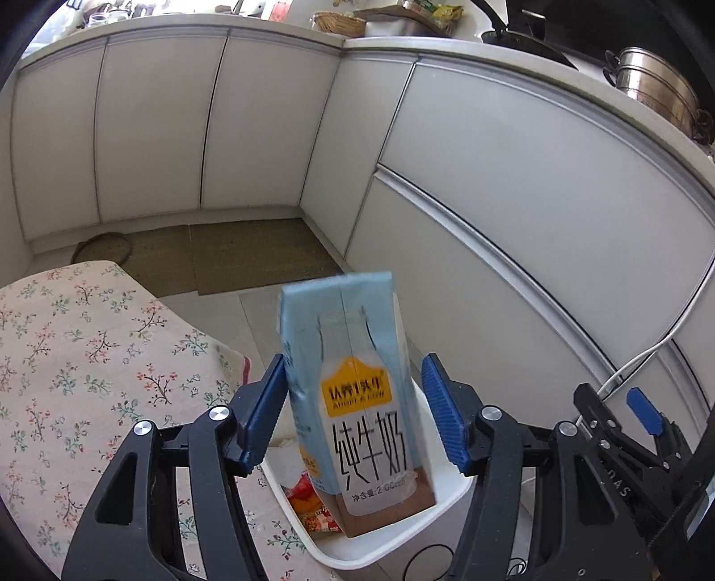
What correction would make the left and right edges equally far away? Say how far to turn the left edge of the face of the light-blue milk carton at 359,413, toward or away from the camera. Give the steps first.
Normal (right, down, forward): (0.26, -0.29, -0.92)
Result: turn it away from the camera by 16 degrees
